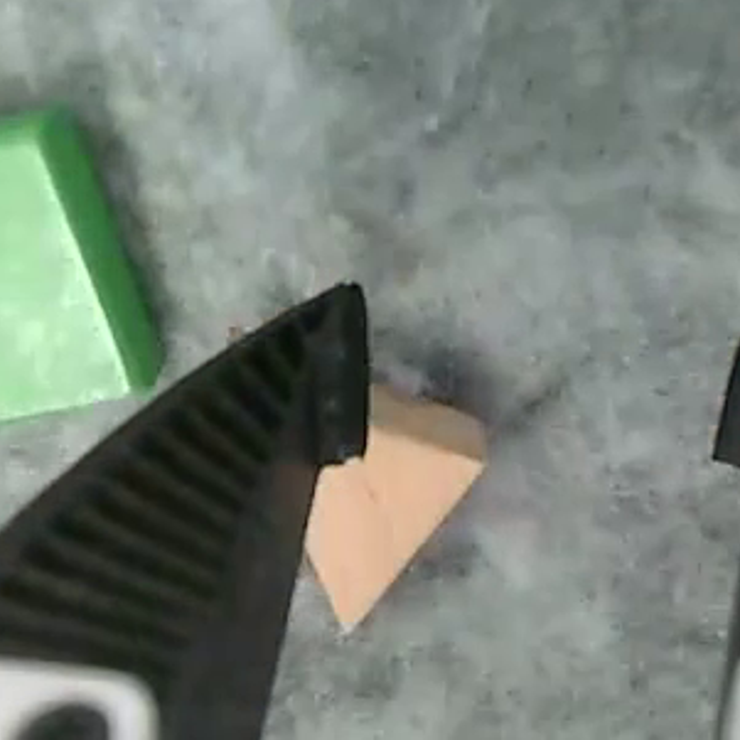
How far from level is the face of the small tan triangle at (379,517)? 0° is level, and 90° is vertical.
1 degree
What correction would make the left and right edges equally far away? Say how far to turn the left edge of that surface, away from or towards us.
turn it towards us by 6 degrees
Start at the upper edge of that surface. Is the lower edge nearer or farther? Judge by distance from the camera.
farther
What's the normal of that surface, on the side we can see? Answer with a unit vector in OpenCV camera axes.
(-0.09, 0.53, -0.84)
